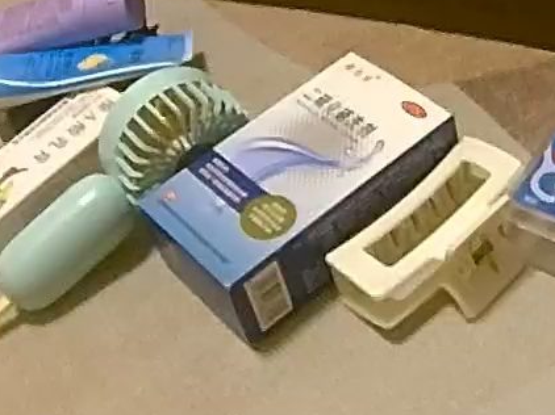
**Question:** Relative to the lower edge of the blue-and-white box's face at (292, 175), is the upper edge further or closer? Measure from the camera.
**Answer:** Further

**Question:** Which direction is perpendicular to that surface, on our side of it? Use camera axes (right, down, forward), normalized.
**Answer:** x=-0.20, y=-0.64, z=-0.74

